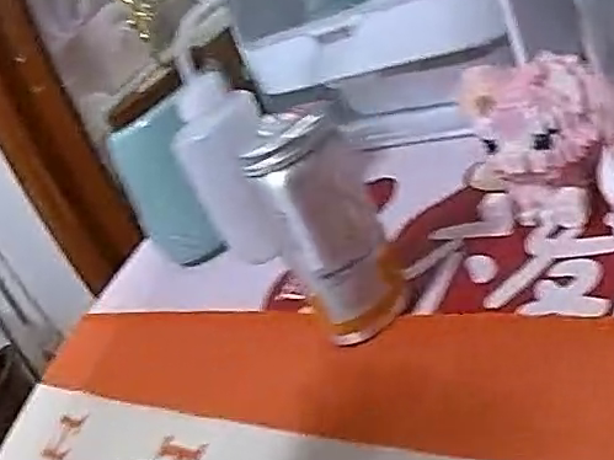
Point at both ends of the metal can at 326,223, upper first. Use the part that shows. 283,110 and 376,333
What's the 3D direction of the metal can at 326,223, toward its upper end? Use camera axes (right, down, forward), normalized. [-0.43, -0.85, -0.32]
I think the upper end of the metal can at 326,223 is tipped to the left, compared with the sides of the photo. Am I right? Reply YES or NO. YES
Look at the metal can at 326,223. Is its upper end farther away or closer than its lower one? Closer.
